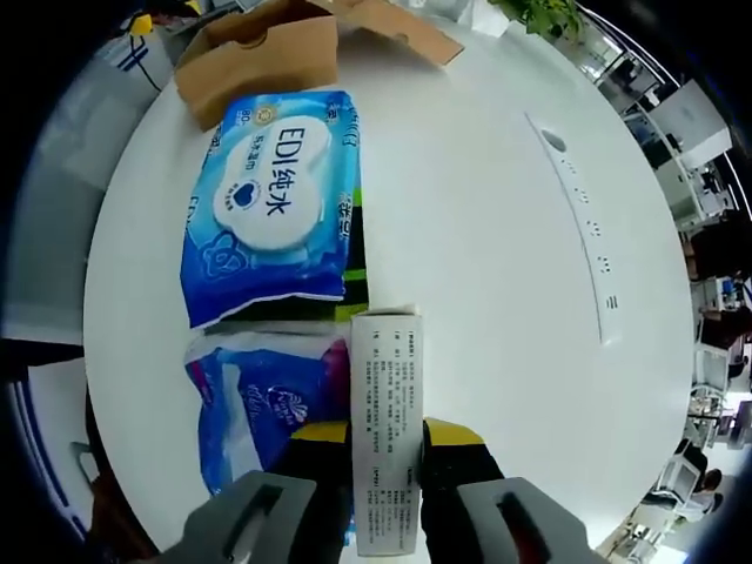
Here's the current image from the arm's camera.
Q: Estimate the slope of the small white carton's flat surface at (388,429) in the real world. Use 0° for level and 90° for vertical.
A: 9 degrees
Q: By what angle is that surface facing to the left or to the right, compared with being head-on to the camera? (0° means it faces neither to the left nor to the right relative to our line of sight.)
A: 4 degrees to the right
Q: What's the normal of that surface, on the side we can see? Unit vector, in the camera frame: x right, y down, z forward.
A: [0.02, -0.36, -0.93]
